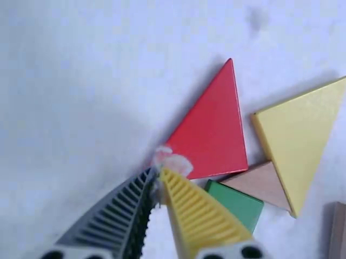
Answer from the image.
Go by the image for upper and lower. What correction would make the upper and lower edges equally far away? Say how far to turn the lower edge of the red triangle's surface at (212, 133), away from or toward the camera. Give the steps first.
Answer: Normal (right, down, forward): (0.06, -0.03, -1.00)
Result: turn it 1 degree away from the camera
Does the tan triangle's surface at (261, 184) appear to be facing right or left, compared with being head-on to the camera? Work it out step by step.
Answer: Normal (right, down, forward): (0.09, 0.02, -1.00)
Result: right
